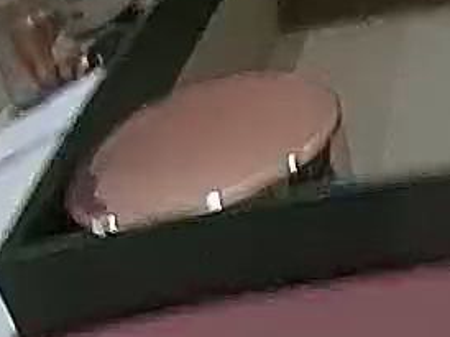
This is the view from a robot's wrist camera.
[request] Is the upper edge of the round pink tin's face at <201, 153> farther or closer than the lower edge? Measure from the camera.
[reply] farther
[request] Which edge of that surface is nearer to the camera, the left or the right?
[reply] the right edge
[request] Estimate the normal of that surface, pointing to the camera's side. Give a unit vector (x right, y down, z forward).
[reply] [-0.29, -0.84, -0.47]
